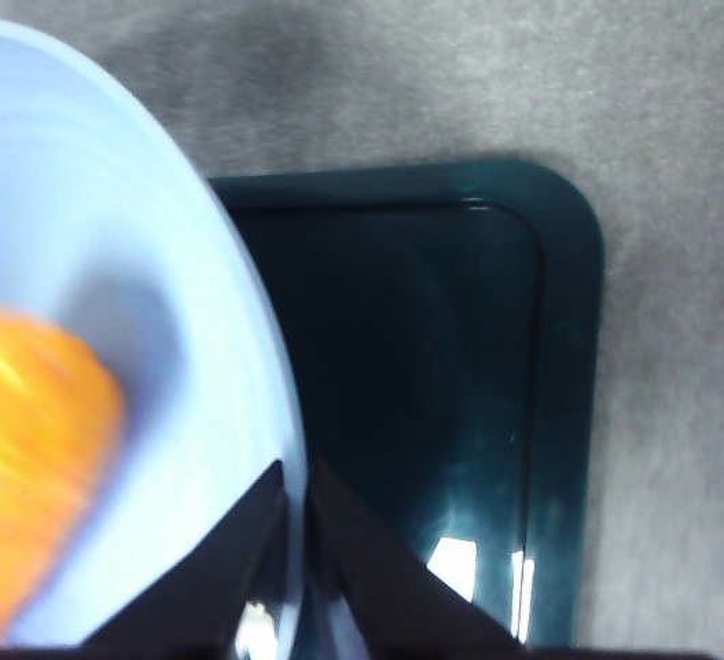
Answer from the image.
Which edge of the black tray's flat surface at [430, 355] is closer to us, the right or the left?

right

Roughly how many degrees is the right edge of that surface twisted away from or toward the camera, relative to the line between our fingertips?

toward by 28 degrees

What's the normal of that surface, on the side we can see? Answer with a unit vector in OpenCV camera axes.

[-0.36, -0.03, -0.93]

